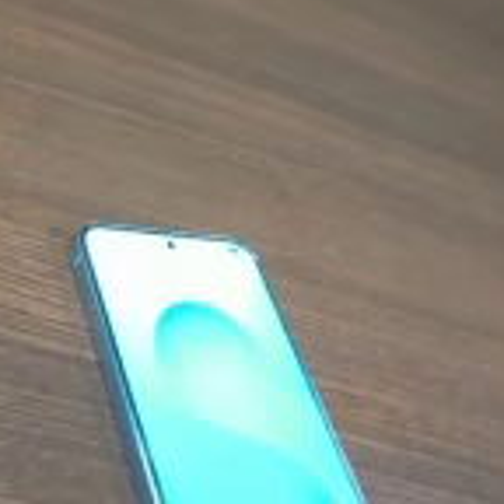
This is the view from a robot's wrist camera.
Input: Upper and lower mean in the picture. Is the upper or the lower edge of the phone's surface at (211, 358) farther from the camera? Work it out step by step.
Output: Normal (right, down, forward): (0.52, -0.59, -0.61)
Result: the upper edge
